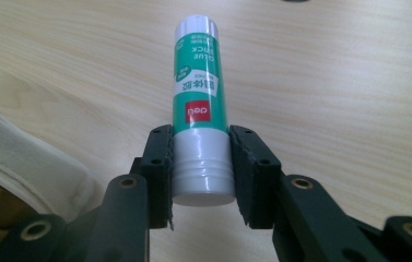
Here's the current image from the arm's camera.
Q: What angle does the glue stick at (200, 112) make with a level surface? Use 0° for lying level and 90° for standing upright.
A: 17°
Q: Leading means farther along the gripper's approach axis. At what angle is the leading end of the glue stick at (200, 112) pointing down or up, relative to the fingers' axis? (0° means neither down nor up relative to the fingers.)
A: Up by 55°
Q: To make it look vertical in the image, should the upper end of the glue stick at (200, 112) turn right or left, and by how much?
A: Turn it right by 4°
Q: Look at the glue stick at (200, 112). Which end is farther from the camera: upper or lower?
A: The upper end
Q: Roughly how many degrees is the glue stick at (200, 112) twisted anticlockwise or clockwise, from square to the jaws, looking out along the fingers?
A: Anticlockwise by 3°
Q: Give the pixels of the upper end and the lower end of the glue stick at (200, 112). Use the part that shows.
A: (193, 15) and (207, 205)
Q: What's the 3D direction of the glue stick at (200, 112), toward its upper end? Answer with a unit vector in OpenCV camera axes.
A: (-0.07, -0.95, 0.29)
